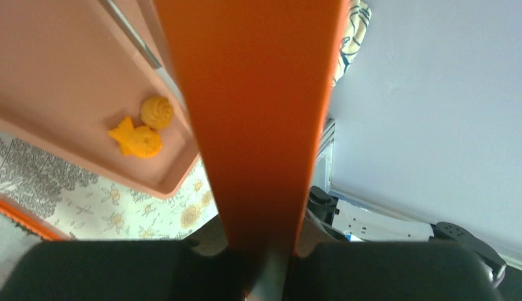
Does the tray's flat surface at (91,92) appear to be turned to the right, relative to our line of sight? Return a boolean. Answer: True
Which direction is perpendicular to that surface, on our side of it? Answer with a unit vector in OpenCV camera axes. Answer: (0.81, 0.26, -0.53)
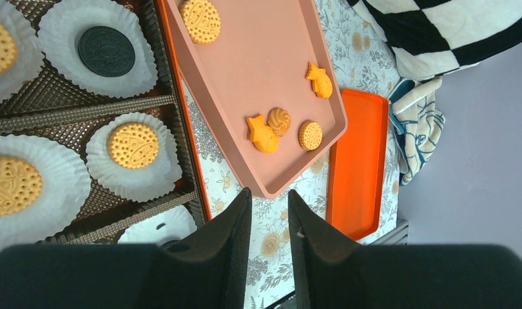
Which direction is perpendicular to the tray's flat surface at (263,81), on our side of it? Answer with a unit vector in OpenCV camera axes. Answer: (0.64, 0.09, -0.77)
